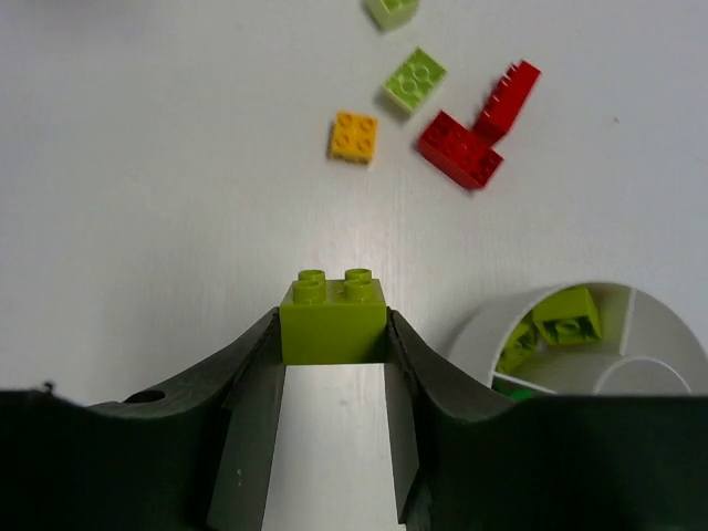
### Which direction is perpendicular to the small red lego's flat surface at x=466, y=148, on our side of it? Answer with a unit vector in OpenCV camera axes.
x=0.14, y=-0.14, z=-0.98

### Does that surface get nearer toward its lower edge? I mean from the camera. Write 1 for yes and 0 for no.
1

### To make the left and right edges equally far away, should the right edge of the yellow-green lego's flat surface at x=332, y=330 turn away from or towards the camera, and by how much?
Turn it away from the camera by 3°.

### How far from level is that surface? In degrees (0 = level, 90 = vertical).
22°.

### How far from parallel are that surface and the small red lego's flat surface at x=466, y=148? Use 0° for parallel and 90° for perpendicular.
21°.

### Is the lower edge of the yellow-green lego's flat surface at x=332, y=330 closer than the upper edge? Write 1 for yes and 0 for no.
0

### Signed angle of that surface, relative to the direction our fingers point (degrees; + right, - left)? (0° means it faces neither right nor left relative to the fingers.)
0

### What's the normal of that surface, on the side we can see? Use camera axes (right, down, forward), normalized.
x=0.00, y=0.19, z=-0.98

